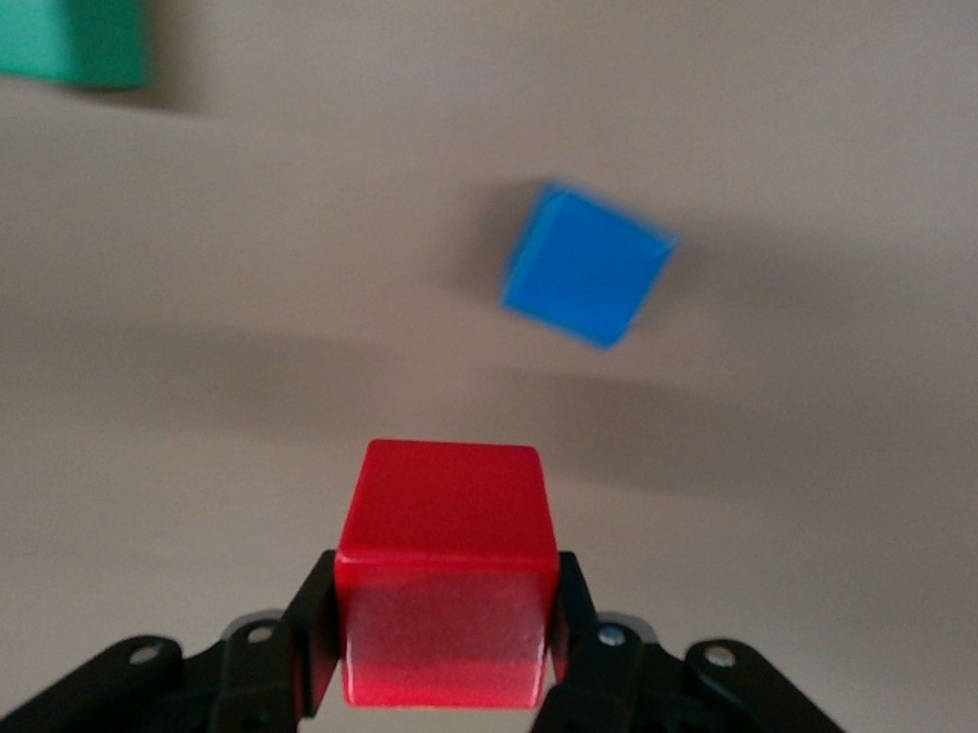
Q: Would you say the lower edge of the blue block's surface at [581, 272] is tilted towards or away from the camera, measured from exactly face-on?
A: away
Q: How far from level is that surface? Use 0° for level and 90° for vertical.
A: 1 degree
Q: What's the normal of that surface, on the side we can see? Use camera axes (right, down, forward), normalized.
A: x=-0.02, y=0.40, z=-0.92
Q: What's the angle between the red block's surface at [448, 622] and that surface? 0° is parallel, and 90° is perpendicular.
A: 3 degrees
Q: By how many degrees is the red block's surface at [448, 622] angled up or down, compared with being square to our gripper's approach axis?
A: down by 15 degrees
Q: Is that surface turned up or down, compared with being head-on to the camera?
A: down
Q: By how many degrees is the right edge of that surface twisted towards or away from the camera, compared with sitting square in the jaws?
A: away by 1 degree
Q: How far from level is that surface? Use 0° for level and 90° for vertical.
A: 4 degrees
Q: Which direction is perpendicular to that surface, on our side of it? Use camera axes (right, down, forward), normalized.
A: x=0.03, y=0.36, z=-0.93
